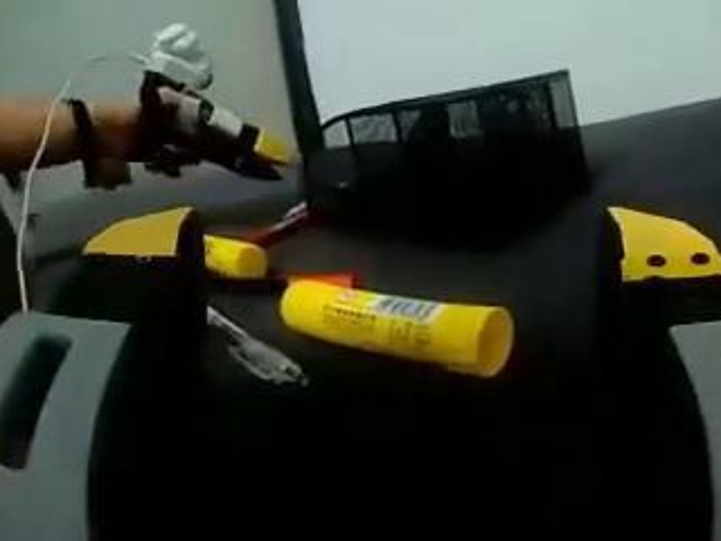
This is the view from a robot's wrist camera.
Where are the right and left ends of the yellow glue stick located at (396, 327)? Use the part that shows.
(512, 345) and (283, 296)
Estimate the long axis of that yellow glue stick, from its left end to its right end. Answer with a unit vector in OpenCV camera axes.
(0.71, 0.12, -0.70)
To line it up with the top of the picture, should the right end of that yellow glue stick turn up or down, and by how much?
Turn it up by 12°
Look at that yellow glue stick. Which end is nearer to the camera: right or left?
The right end
